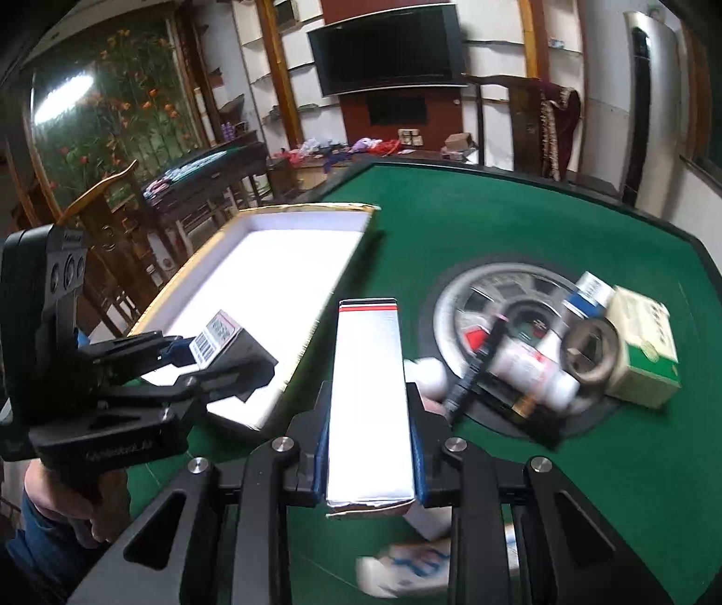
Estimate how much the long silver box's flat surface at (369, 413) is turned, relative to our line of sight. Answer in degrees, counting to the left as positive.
3
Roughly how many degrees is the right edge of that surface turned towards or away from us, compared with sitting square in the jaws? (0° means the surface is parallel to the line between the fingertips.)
Towards by 3°.
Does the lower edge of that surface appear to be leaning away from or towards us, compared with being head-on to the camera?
Towards.
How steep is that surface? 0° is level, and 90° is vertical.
6°.
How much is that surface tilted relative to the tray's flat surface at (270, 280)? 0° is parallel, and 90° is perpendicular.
6°.
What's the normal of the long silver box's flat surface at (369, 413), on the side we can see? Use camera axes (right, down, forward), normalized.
x=-0.07, y=-0.76, z=-0.65
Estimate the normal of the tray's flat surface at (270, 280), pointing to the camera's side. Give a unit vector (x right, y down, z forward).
x=-0.12, y=-0.70, z=-0.70
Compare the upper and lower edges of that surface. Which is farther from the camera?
Upper.
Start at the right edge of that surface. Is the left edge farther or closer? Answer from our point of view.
Farther.
